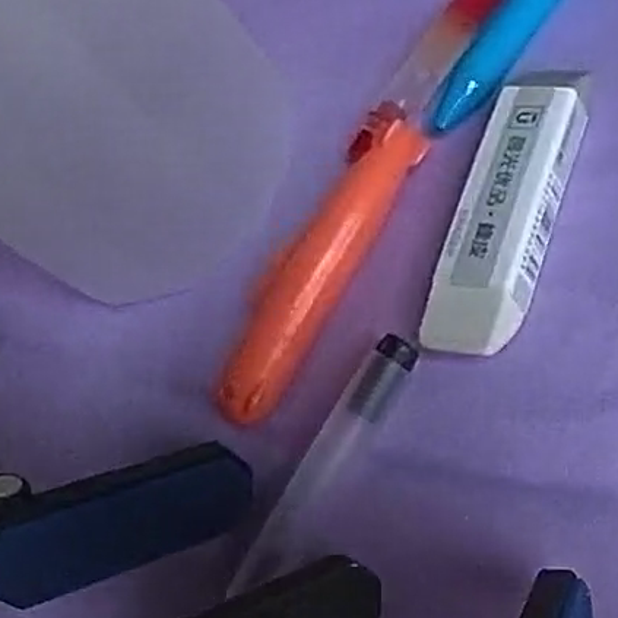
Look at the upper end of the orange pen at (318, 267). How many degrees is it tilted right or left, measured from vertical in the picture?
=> 32° right
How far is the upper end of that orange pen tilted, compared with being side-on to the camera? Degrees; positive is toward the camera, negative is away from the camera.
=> -7
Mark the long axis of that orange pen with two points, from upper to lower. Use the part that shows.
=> (414, 120) and (230, 420)
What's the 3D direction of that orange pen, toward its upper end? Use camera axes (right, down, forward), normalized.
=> (0.52, -0.85, 0.07)
